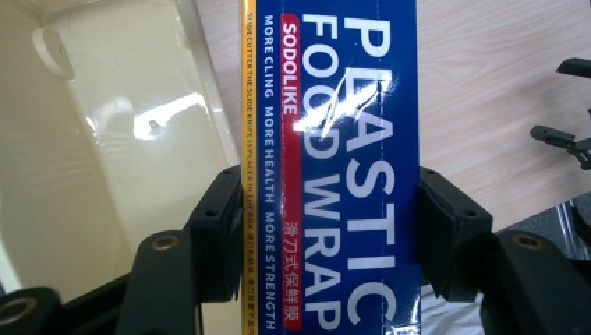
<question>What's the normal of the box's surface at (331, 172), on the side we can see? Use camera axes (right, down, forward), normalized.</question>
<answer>(0.10, -0.06, -0.99)</answer>
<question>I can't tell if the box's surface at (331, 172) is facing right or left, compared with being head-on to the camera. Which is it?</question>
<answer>Right.</answer>
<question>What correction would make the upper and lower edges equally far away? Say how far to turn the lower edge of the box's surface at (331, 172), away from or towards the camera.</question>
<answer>Turn it 2 deg away from the camera.</answer>
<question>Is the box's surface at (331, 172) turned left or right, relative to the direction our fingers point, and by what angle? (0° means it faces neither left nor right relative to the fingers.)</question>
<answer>6 deg right.</answer>
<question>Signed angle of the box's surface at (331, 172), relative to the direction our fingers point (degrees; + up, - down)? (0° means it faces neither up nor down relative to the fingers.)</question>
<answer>21</answer>
